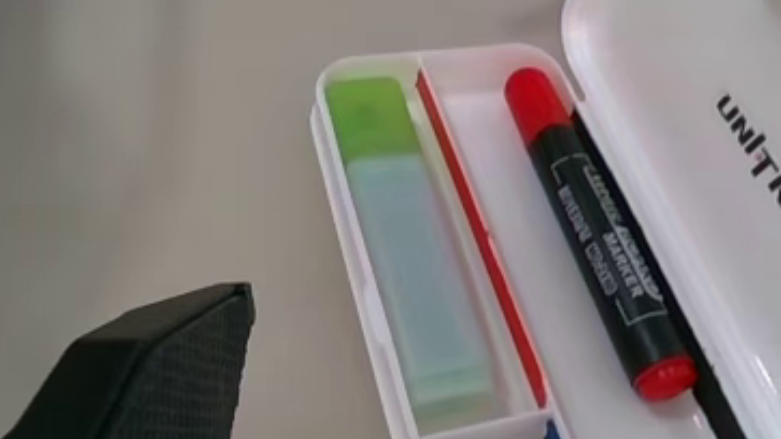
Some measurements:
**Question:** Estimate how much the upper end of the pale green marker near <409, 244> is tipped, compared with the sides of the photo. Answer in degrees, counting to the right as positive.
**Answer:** -17

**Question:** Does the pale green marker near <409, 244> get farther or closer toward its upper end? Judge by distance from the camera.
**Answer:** Farther.

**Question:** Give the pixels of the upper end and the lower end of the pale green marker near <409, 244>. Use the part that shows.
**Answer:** <357, 75> and <461, 413>

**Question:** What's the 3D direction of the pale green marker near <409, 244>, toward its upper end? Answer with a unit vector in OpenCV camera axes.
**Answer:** x=-0.25, y=-0.83, z=0.50

